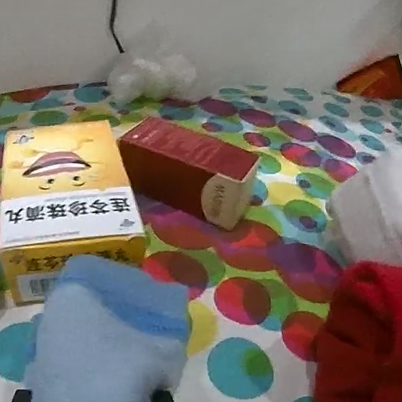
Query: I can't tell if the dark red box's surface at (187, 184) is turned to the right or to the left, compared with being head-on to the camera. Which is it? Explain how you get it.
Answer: Normal (right, down, forward): [-0.41, 0.51, -0.75]
Result: Left
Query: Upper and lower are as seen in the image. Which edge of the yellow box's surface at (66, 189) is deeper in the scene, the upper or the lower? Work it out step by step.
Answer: Normal (right, down, forward): [0.15, -0.78, -0.61]
Result: Upper
